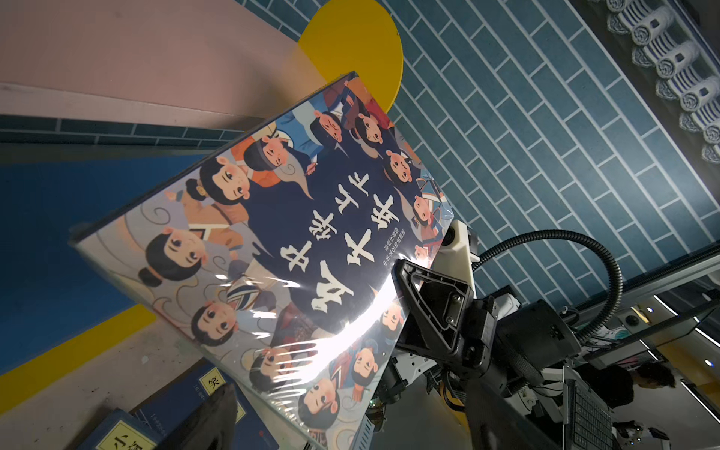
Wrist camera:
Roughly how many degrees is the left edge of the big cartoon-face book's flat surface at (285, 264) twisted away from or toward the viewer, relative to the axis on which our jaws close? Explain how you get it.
Normal (right, down, forward): x=0.63, y=-0.28, z=-0.73
Line between the fingertips: x=1.00, y=0.00, z=0.05
Result: 36° toward the viewer.
